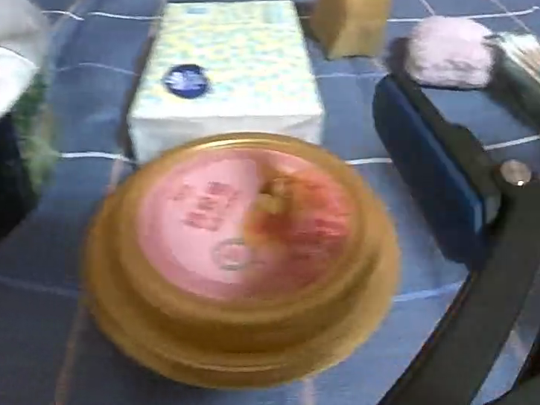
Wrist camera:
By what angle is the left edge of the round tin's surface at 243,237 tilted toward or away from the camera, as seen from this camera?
toward the camera by 3 deg
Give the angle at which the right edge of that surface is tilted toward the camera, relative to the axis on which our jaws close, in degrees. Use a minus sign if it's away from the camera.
3
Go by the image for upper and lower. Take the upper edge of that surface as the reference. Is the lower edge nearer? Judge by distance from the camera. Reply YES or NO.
YES
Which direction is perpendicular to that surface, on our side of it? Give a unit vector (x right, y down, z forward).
(0.07, -0.65, -0.76)
